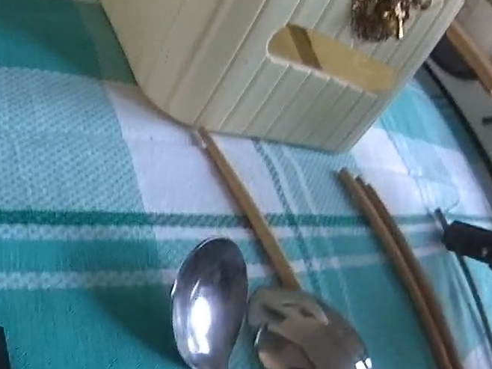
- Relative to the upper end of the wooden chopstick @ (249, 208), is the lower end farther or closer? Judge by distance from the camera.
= Closer
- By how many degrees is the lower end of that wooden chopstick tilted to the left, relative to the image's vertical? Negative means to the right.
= -31
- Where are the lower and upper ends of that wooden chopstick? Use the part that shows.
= (294, 292) and (197, 128)
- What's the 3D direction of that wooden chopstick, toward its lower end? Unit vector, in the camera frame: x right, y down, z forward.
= [0.53, 0.79, -0.32]
